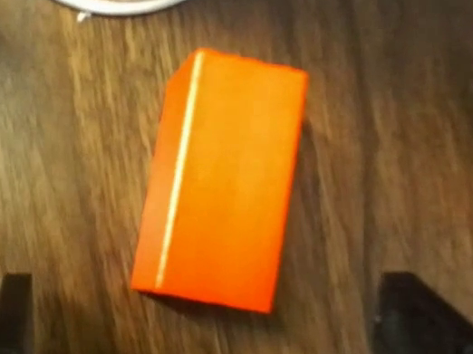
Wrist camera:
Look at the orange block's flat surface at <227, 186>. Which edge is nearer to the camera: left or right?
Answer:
left
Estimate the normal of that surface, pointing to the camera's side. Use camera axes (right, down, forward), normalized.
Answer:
[0.36, -0.07, -0.93]
